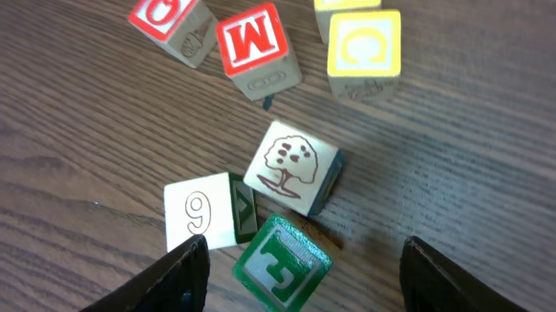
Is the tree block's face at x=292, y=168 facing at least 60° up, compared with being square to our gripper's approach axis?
no
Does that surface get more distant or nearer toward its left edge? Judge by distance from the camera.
more distant
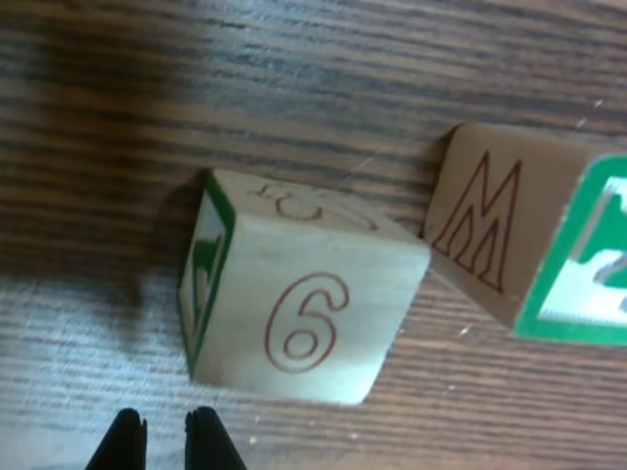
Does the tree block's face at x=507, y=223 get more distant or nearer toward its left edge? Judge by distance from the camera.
more distant
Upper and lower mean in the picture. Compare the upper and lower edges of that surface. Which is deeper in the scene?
upper
